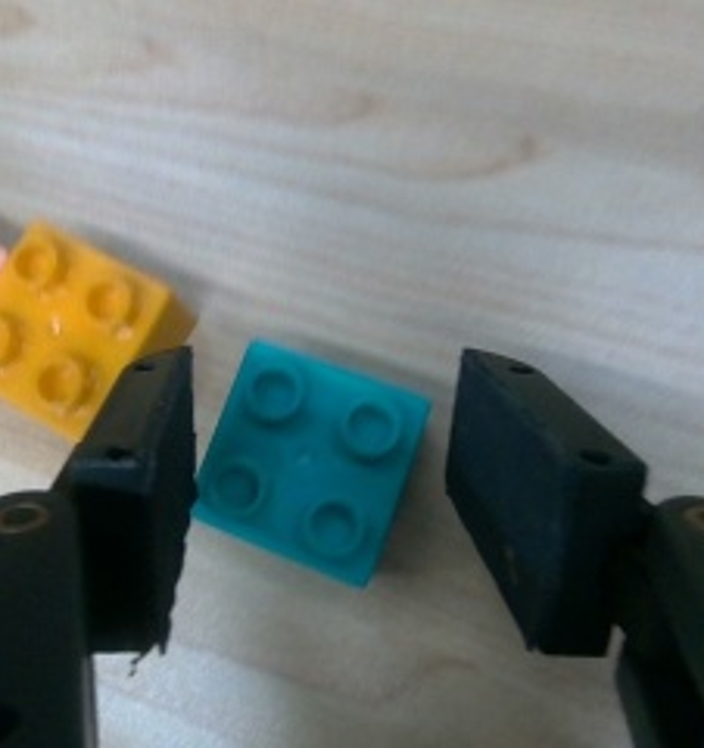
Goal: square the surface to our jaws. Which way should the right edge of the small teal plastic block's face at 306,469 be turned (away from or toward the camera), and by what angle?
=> turn it away from the camera by 6 degrees
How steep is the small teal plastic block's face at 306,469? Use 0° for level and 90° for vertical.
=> 5 degrees
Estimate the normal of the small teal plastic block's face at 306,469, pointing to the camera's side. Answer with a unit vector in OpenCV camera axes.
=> (0.03, -0.12, -0.99)
